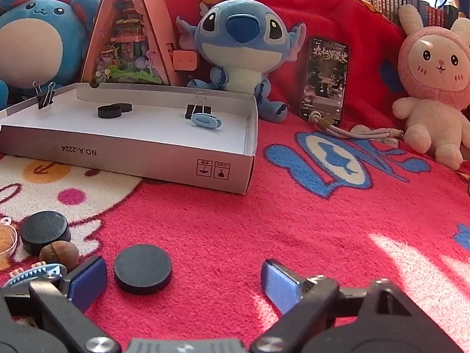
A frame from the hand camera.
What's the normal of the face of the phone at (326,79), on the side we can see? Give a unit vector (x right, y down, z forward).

[-0.14, 0.00, -0.99]

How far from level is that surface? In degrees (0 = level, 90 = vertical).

62 degrees.

